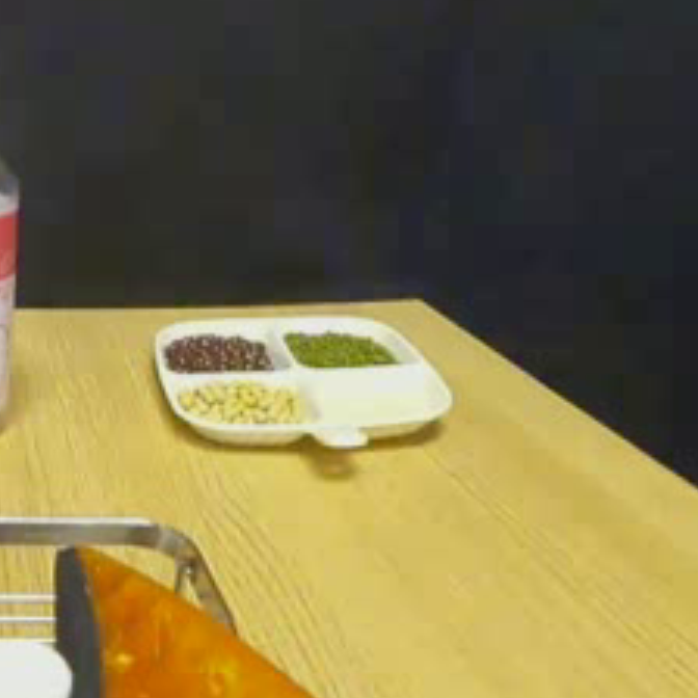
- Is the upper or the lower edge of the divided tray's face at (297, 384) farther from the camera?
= the upper edge
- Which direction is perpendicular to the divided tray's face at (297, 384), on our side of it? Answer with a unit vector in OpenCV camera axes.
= [0.06, -0.91, -0.41]
